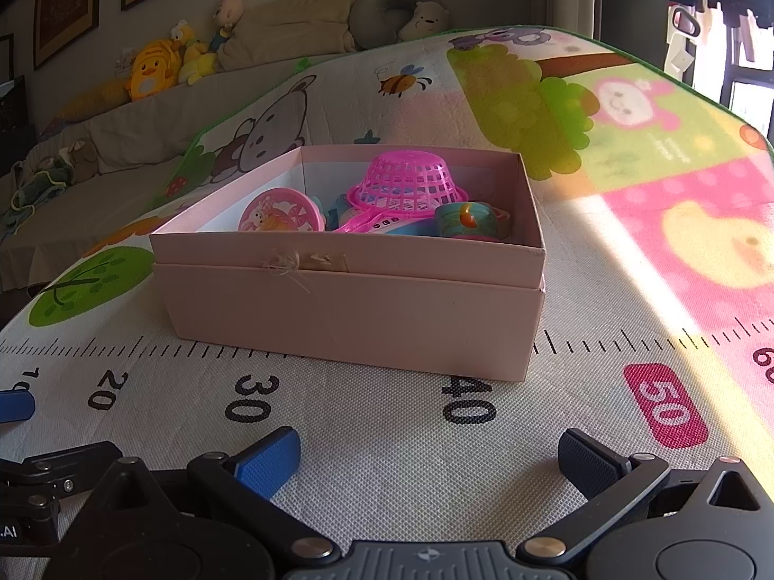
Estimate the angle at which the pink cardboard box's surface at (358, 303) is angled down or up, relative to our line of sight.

33° down

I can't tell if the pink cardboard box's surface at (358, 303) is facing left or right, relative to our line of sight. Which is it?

Left

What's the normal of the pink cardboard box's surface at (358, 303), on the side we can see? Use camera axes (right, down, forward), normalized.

(-0.24, 0.50, -0.83)

